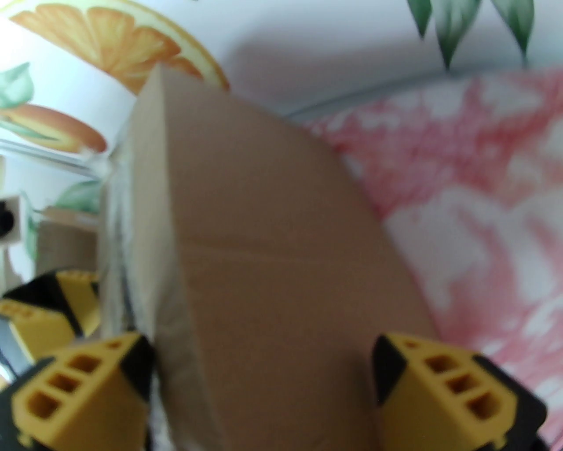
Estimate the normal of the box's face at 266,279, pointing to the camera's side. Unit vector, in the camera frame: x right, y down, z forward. [0.59, -0.56, -0.58]
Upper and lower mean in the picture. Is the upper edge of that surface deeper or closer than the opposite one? Deeper.
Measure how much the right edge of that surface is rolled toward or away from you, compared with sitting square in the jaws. 34 deg away.
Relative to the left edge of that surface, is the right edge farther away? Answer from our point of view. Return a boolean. True
